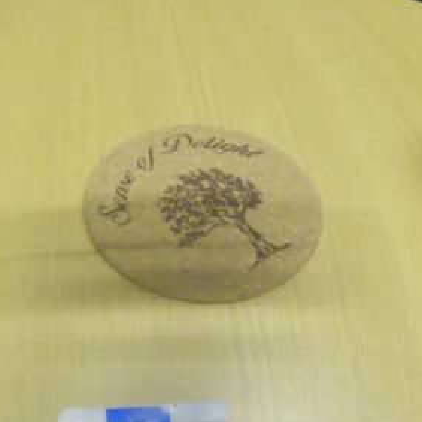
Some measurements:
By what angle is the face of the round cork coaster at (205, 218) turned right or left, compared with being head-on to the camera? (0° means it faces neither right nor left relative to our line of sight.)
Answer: 7 deg right
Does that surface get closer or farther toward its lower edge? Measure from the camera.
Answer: closer
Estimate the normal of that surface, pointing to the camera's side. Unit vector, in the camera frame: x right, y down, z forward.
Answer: (0.11, -0.57, -0.81)
